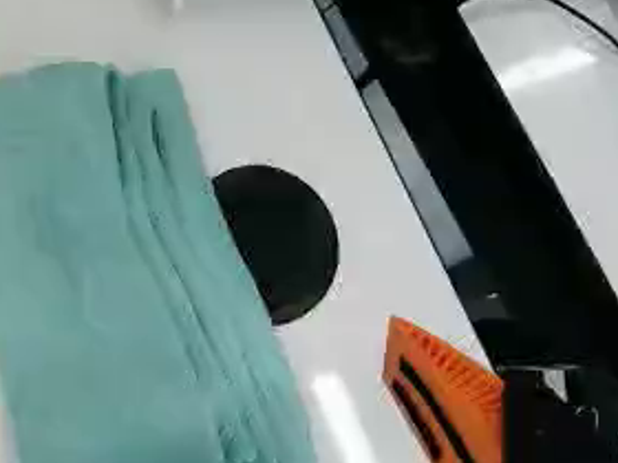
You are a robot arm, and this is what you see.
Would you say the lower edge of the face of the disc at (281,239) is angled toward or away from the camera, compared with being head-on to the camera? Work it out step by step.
Normal (right, down, forward): x=0.38, y=-0.19, z=-0.90
Result: toward the camera
